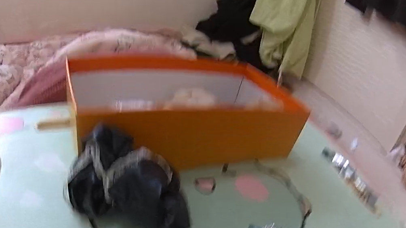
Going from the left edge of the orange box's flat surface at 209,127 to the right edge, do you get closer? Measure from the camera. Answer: no
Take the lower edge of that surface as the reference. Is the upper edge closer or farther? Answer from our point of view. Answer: closer
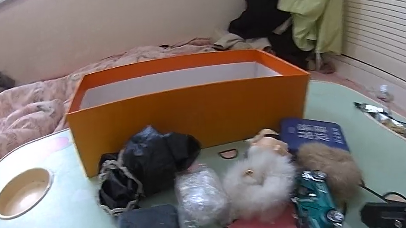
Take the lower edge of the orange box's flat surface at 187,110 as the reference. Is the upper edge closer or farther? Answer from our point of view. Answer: closer
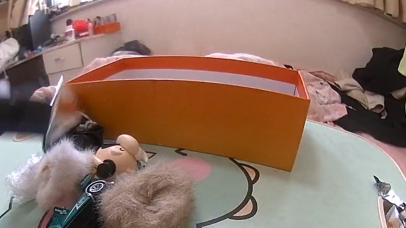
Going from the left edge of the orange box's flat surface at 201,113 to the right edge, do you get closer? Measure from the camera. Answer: yes
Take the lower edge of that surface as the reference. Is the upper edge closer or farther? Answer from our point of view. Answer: closer
